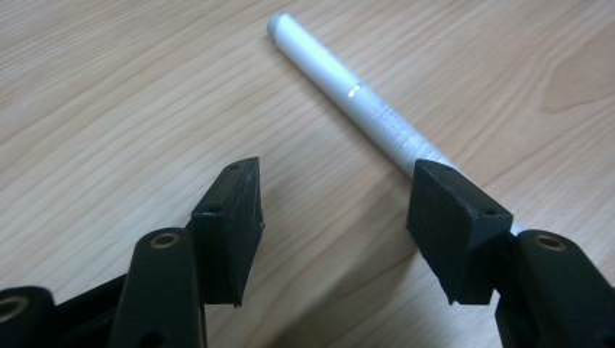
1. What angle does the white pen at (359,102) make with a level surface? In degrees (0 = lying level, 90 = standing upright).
1°
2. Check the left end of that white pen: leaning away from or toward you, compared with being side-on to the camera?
away from me
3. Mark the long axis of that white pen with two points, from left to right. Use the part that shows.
(271,19) and (444,183)
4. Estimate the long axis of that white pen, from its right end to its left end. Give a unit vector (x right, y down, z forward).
(-0.65, -0.71, 0.25)
